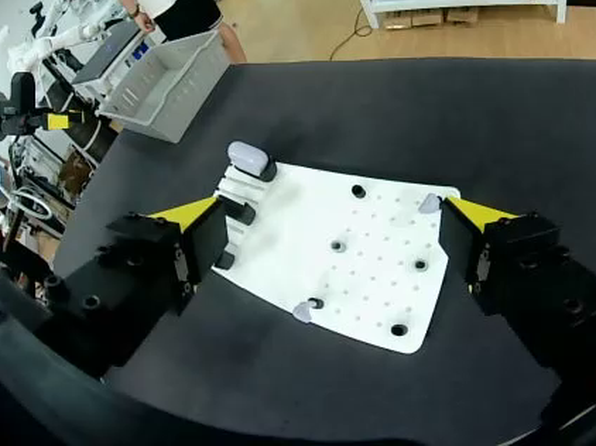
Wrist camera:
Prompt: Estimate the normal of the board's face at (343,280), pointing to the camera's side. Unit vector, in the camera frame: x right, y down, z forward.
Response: (-0.48, -0.33, -0.81)

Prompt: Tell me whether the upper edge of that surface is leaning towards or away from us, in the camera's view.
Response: away from us

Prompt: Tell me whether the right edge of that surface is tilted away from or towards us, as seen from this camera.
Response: towards us

